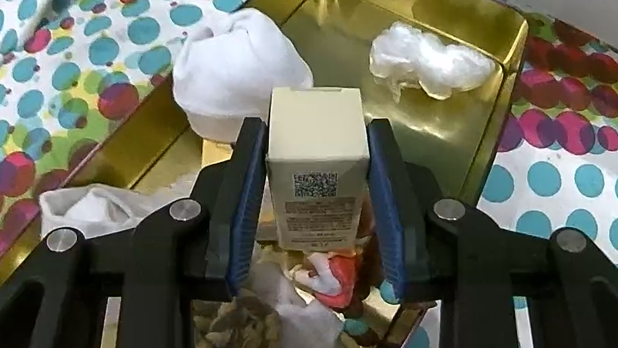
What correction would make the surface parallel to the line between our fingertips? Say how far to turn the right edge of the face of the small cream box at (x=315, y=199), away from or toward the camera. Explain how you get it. Normal (right, down, forward): x=0.01, y=0.81, z=-0.59
Line between the fingertips: x=1.00, y=0.00, z=-0.01
Result: turn it toward the camera by 1 degree
